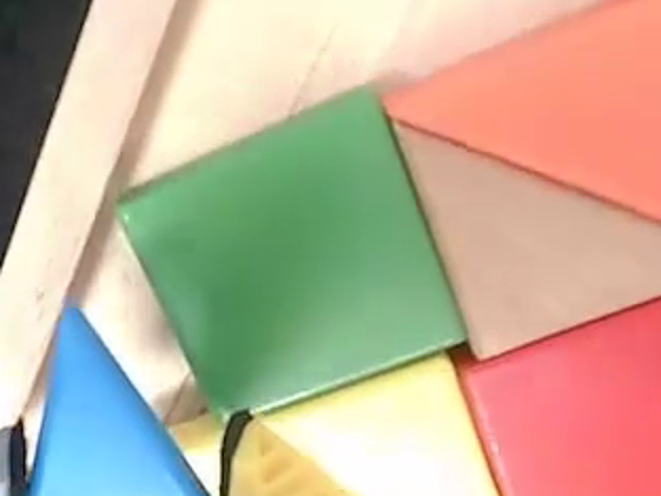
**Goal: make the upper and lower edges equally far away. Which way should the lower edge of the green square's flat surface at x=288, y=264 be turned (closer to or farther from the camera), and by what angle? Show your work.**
Normal (right, down, forward): x=0.14, y=0.29, z=-0.95
Result: Turn it closer to the camera by 18 deg.

